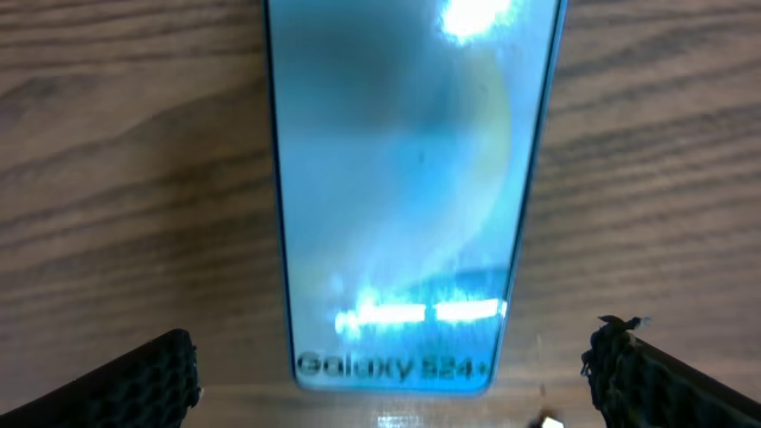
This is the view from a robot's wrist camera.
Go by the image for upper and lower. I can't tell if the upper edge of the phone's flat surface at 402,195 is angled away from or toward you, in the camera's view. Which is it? Toward
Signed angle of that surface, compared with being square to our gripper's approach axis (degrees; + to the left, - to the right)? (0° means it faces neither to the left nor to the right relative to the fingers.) 1
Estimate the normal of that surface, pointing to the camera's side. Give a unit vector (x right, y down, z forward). [-0.02, 0.39, -0.92]
